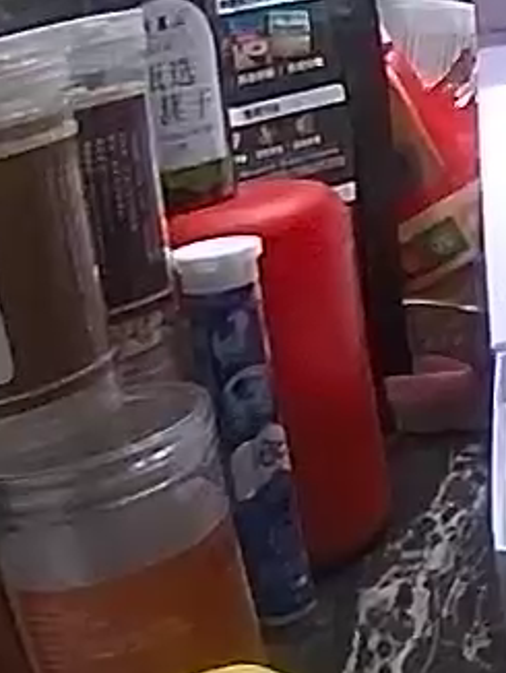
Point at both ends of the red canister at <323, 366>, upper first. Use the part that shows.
<299, 172> and <354, 559>
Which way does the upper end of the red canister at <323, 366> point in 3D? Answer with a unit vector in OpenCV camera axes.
x=-0.17, y=-0.97, z=-0.16
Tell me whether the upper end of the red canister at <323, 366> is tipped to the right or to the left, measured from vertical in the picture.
To the left.
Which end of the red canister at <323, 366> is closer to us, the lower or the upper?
The upper end.
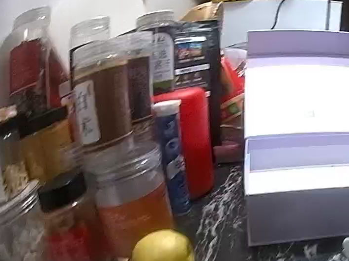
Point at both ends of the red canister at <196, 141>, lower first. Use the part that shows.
<202, 196> and <193, 86>
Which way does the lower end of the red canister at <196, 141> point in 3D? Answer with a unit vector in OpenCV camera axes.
x=0.14, y=0.98, z=0.16
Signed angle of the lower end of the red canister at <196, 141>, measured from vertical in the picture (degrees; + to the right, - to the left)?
5
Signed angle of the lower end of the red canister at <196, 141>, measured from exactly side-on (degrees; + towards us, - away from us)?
-12
